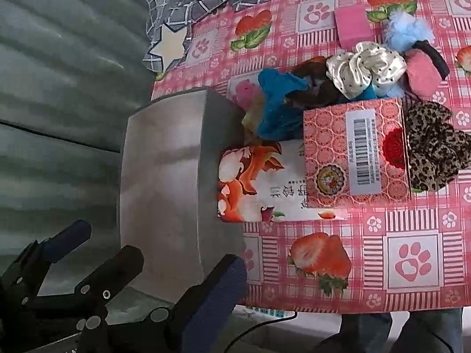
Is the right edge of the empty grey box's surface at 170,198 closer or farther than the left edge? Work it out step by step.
Normal (right, down, forward): (-0.62, -0.11, -0.77)
Result: Closer
